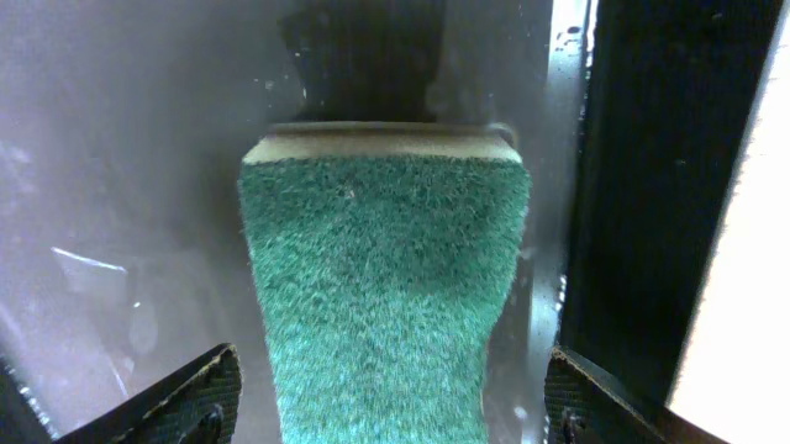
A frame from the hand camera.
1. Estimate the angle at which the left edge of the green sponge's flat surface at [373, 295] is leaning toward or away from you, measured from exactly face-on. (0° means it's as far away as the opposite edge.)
toward by 1 degree
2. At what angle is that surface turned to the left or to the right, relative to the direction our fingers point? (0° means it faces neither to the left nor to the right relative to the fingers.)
right by 3 degrees
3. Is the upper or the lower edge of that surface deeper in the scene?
lower
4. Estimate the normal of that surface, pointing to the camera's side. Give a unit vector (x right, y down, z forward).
[0.06, 0.41, -0.91]
